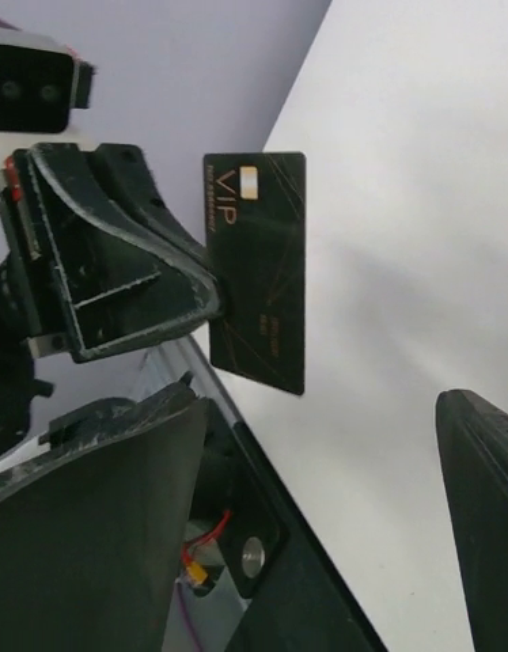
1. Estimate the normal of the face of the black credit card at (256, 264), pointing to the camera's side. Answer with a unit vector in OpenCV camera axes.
(-0.70, 0.16, -0.69)
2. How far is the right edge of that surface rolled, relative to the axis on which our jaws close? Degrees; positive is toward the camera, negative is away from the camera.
38
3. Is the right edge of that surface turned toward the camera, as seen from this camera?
yes
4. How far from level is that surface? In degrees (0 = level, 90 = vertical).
28°
